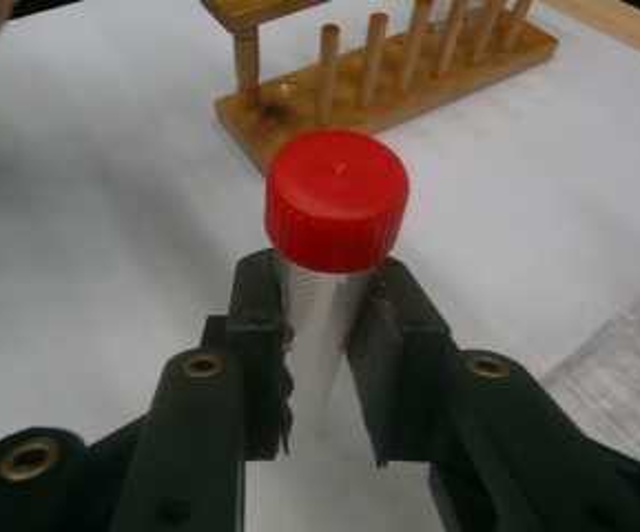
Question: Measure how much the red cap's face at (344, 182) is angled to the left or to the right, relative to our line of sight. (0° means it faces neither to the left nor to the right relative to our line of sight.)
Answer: 5 degrees to the right

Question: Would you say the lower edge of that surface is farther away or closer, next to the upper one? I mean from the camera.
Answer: Closer

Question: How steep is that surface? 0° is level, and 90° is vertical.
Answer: 2 degrees

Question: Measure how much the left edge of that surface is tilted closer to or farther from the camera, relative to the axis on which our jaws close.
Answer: 3 degrees farther from the camera

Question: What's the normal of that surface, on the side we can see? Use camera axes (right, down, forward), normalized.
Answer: [0.04, -0.58, -0.82]

